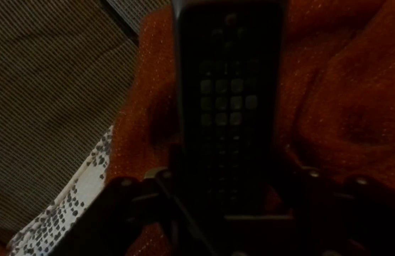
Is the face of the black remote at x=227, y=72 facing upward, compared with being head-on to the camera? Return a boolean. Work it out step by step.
Normal (right, down, forward): (0.04, 0.51, -0.86)
Result: false
